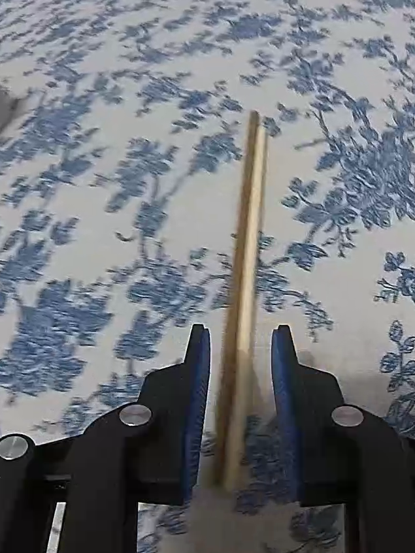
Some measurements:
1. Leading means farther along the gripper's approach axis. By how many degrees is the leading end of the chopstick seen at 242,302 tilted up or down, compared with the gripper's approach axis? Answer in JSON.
{"direction": "up", "degrees": 40}
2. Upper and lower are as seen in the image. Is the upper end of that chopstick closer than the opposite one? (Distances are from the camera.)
no
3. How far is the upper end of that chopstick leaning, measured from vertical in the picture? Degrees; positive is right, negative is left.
5
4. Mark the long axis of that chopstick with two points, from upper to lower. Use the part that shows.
259,112 and 224,491
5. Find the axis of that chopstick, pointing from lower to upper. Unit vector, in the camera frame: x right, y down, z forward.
(0.13, -0.86, 0.50)
